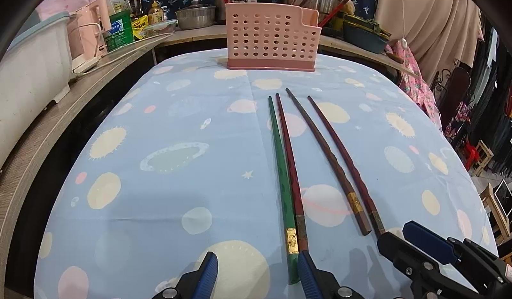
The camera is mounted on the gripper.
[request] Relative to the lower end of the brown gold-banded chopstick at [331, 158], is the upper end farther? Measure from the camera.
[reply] yes
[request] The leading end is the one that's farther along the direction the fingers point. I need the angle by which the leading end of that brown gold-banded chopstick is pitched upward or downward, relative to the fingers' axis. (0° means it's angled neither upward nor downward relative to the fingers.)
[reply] 43 degrees up
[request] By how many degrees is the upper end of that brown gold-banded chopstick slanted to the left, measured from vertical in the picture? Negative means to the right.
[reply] 29
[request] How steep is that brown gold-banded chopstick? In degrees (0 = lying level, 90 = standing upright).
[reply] 0 degrees
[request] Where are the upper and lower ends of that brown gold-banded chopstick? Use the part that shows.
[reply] [286, 88] and [368, 234]
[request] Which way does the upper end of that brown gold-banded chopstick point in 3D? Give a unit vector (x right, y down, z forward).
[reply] (-0.19, -0.67, 0.72)
